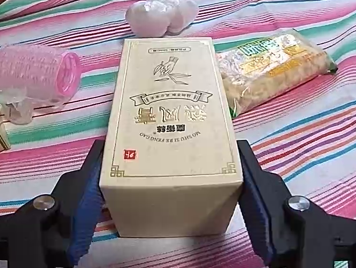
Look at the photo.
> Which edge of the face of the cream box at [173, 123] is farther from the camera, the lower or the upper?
the upper edge
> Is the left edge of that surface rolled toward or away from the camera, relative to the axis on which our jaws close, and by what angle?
away from the camera by 2 degrees
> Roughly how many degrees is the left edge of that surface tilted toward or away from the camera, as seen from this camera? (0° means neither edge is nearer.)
away from the camera by 1 degree
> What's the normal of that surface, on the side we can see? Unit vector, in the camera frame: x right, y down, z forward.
(0.00, -0.64, -0.77)
